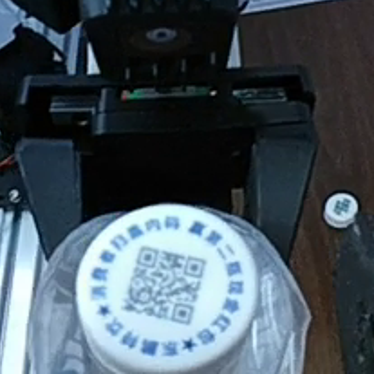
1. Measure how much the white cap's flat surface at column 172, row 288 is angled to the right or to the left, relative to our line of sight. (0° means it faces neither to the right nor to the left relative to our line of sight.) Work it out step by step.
Normal (right, down, forward): [0.12, -0.25, -0.96]
Result: 6° to the right.
